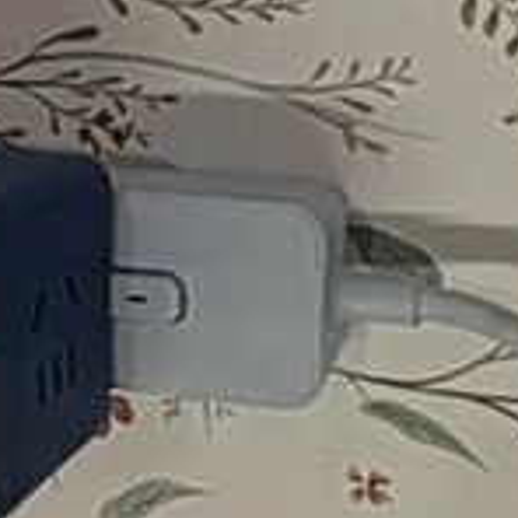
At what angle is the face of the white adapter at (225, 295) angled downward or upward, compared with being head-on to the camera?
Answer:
Down by 17 degrees.
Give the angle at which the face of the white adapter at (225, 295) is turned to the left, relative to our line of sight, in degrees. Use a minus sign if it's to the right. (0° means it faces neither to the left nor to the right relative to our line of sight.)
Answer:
13
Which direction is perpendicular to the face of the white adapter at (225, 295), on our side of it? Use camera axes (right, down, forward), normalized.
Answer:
(-0.18, 0.26, -0.95)
